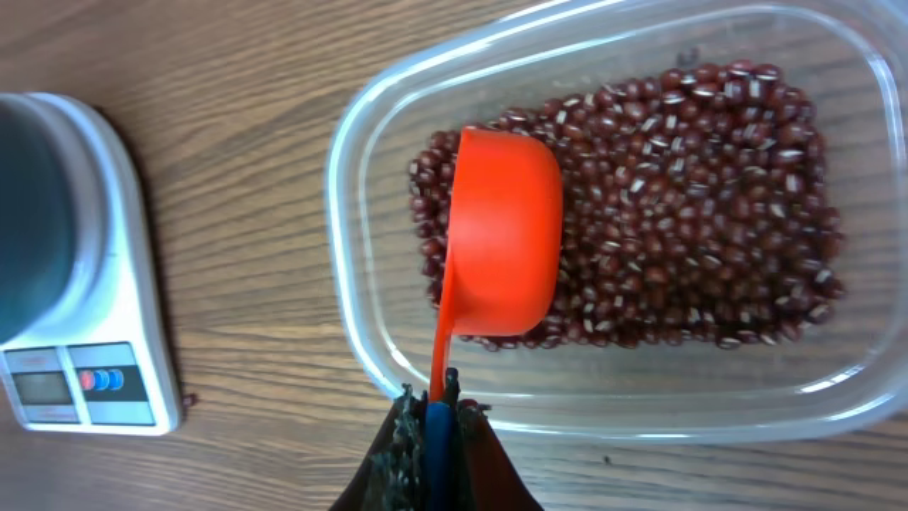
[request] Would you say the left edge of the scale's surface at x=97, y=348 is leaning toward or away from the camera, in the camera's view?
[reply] Away
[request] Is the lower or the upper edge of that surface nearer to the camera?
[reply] Upper
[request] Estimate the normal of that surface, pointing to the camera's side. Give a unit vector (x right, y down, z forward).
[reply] x=-0.34, y=0.16, z=-0.93
